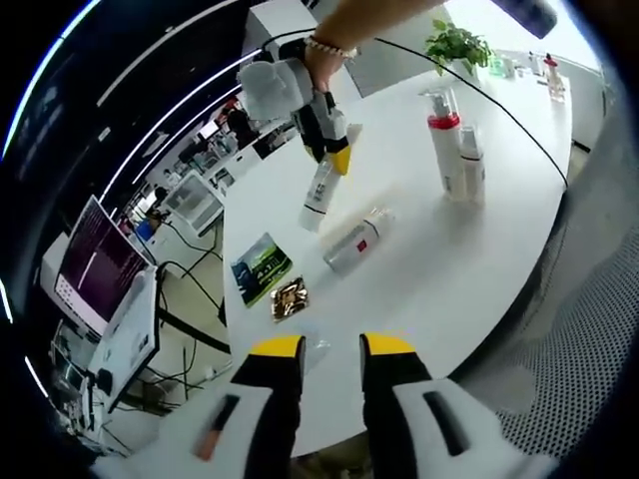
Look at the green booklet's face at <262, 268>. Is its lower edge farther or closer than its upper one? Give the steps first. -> Normal (right, down, forward): (-0.46, -0.64, -0.62)
Result: closer
